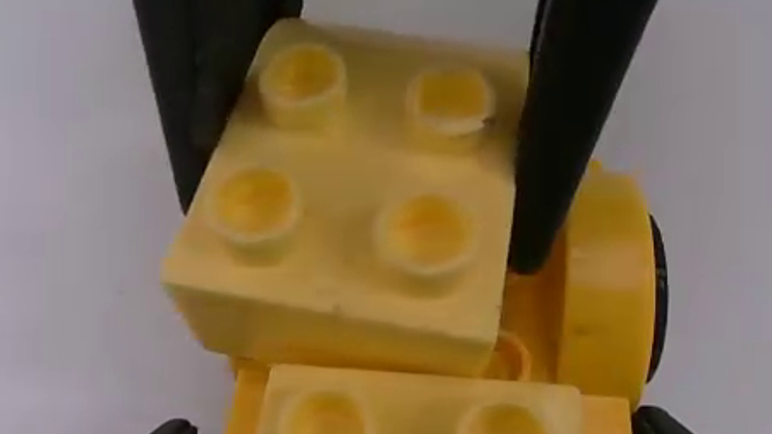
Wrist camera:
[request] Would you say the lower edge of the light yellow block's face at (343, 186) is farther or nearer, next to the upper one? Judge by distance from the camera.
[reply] Nearer
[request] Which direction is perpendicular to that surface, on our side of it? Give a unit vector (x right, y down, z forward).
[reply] x=0.01, y=-0.47, z=-0.88
